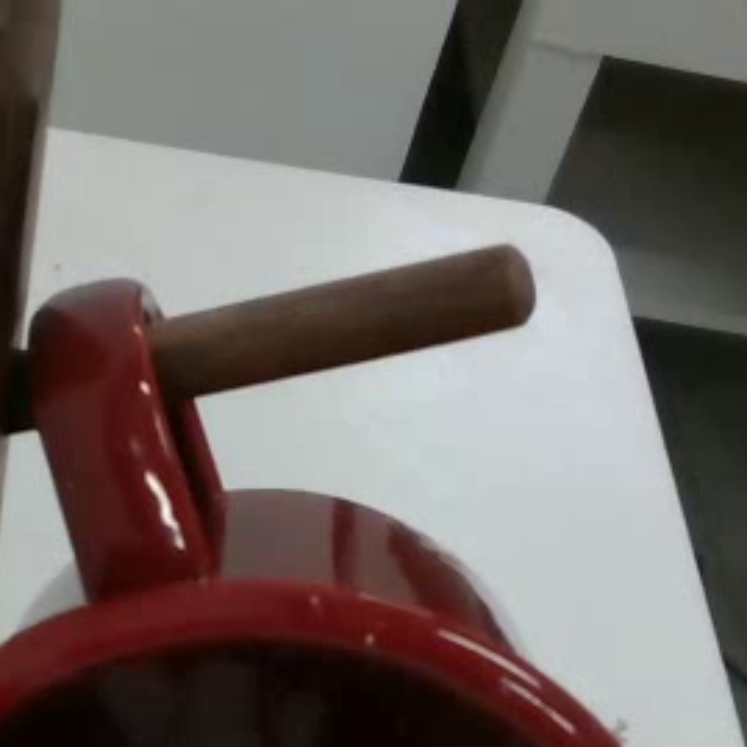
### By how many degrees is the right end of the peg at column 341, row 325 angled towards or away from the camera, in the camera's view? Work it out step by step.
Ends: right column 533, row 279; left column 156, row 368
Axis, left to right (right, down, forward): x=0.98, y=-0.21, z=-0.06
Result: Towards by 4 degrees.

